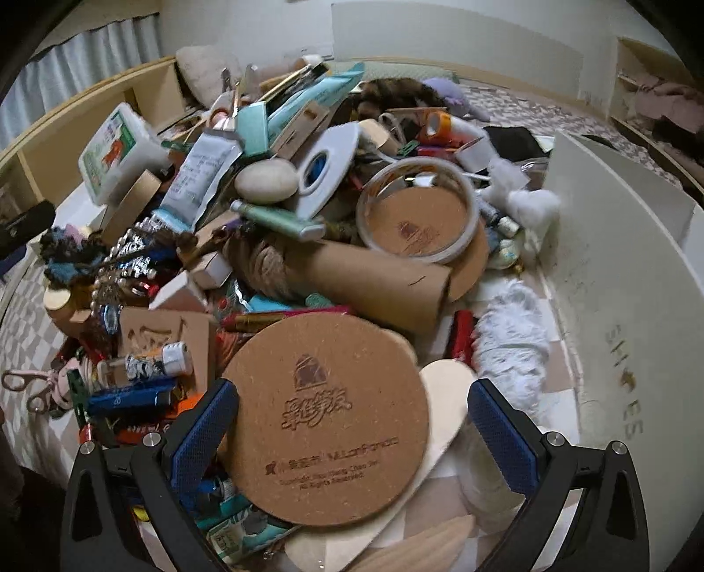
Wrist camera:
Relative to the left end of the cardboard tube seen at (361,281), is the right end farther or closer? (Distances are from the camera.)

Closer.

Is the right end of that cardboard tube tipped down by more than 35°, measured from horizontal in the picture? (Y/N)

N

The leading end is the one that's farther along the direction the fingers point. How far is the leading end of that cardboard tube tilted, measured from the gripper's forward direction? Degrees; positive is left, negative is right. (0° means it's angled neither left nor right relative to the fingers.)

61

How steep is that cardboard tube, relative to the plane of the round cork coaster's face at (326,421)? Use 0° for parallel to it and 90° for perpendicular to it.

8°.

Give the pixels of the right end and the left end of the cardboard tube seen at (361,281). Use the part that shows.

(443,307) and (278,256)

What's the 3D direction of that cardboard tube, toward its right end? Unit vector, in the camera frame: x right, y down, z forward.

[0.86, 0.28, -0.43]

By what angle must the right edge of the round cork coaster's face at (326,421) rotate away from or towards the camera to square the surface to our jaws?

Turn it 3° away from the camera.

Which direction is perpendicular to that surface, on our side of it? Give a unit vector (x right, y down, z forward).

[-0.07, -0.58, -0.81]

